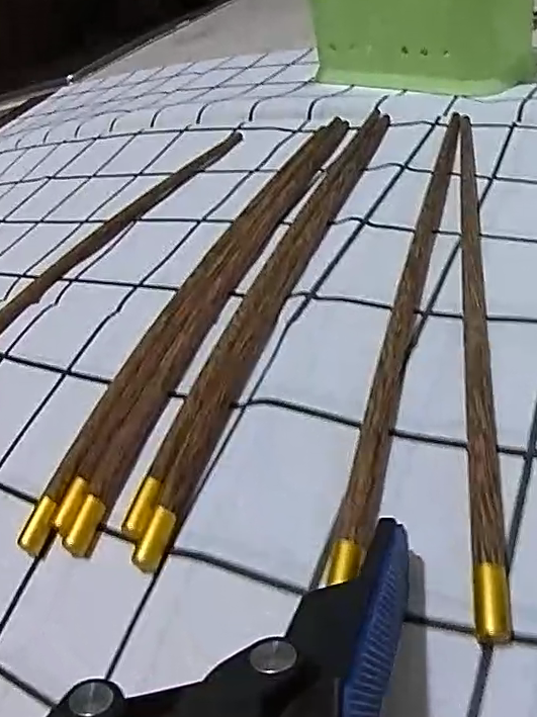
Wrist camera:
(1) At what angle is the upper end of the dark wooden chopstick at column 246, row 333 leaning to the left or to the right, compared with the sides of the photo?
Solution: 29 degrees to the right
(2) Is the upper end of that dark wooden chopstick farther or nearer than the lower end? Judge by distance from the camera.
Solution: farther
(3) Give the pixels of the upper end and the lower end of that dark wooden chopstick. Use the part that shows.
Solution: column 384, row 114 and column 134, row 566
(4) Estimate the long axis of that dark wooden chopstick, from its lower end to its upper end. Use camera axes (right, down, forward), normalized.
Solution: [0.34, -0.68, 0.64]
